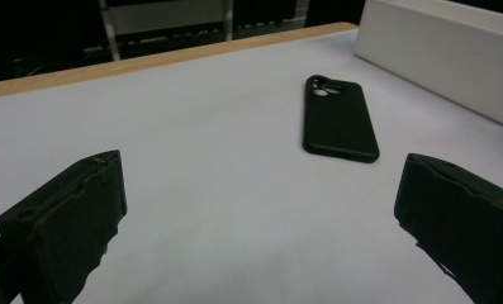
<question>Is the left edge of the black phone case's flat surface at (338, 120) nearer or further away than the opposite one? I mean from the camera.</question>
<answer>Nearer.</answer>
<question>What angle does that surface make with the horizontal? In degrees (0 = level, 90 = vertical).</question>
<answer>1 degree.</answer>
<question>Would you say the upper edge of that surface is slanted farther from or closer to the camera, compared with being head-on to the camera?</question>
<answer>Farther.</answer>
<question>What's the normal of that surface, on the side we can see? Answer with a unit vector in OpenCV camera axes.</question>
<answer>(0.09, -0.74, -0.67)</answer>
